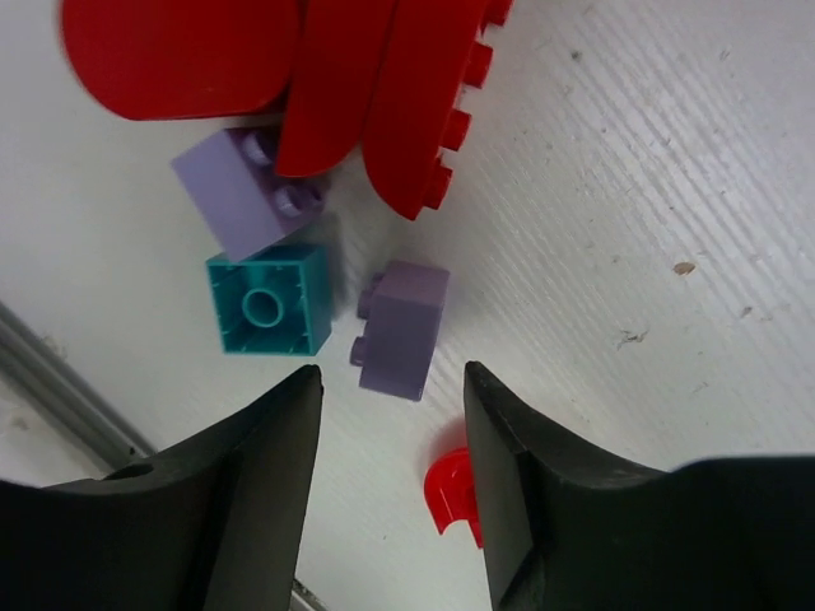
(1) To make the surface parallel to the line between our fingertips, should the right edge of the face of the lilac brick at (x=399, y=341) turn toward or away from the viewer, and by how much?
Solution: Turn it 8° away from the viewer.
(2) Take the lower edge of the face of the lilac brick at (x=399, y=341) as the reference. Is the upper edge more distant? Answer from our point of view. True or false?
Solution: False.
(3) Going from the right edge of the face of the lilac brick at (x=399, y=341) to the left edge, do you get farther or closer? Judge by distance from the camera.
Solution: Farther.
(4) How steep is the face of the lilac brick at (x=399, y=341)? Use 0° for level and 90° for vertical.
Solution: 1°.
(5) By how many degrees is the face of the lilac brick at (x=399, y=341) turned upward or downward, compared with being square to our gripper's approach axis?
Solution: 29° up.
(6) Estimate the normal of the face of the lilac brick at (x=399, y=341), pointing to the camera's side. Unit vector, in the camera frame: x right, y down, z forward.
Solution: x=-0.14, y=0.35, z=-0.93
